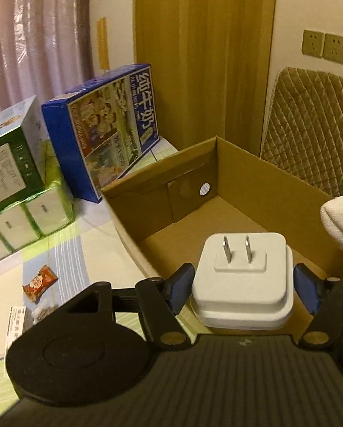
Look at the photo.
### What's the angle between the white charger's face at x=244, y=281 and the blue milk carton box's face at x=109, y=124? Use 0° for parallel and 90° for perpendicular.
82°.

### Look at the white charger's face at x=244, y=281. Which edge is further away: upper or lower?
Upper.

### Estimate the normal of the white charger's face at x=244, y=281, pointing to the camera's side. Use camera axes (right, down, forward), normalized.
x=-0.25, y=-0.78, z=-0.57

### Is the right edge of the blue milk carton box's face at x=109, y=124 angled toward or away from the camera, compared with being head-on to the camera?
Away.

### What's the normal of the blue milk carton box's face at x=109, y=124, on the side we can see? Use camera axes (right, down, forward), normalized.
x=0.88, y=0.20, z=-0.43

